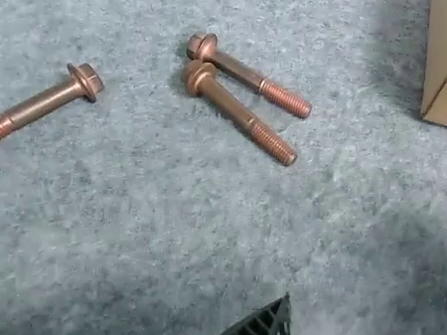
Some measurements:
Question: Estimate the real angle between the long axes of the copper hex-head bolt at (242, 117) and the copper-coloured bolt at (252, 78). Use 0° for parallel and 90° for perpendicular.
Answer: 11 deg

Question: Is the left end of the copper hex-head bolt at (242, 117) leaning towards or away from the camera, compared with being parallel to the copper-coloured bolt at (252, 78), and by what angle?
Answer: Away from the camera by 7 deg

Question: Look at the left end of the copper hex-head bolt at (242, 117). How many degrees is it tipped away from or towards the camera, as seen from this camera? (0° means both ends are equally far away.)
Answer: Away from the camera by 23 deg

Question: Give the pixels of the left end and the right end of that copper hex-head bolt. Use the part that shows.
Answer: (185, 66) and (293, 162)

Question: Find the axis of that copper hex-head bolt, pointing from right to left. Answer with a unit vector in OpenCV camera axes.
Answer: [-0.69, -0.63, 0.34]

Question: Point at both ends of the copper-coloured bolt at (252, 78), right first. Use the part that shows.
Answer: (308, 114) and (190, 39)

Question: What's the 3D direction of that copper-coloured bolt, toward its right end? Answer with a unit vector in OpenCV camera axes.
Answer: [0.82, 0.51, -0.24]

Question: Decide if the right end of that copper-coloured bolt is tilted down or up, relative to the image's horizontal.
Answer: Down

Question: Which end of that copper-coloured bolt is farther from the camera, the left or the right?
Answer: The left end

